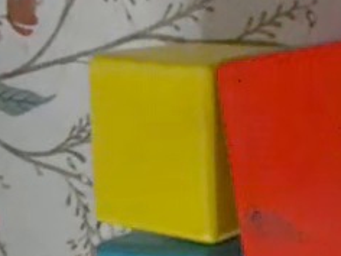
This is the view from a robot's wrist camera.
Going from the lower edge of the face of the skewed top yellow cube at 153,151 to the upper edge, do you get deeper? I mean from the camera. no
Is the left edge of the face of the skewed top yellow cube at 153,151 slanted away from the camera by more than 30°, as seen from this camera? yes
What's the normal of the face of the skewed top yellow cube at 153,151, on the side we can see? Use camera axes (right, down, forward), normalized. x=-0.72, y=0.14, z=-0.68
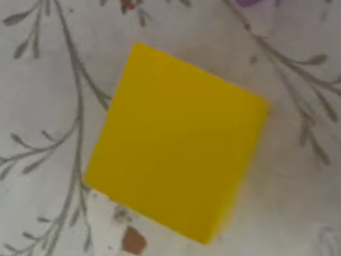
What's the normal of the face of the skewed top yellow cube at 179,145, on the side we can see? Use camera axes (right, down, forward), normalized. x=-0.25, y=0.00, z=-0.97
